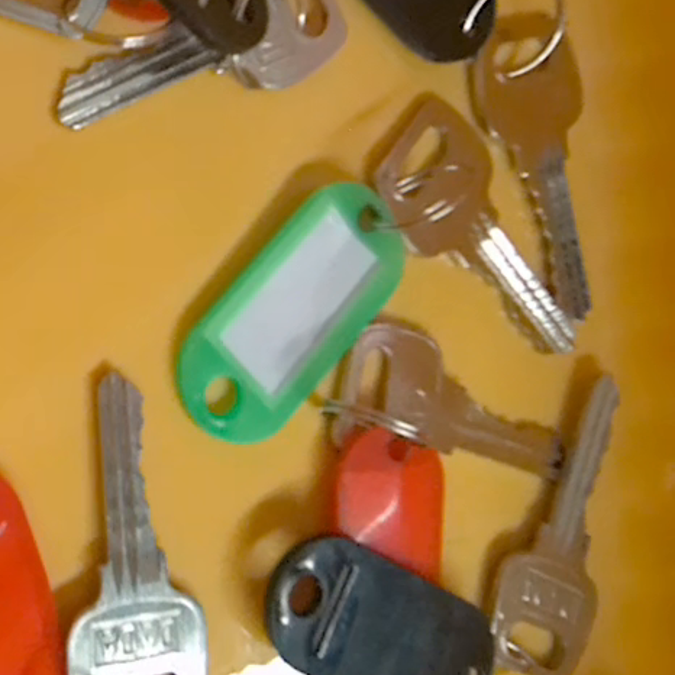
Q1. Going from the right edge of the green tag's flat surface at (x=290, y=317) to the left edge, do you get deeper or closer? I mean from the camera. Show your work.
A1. Normal (right, down, forward): x=0.54, y=0.10, z=-0.83
Result: closer

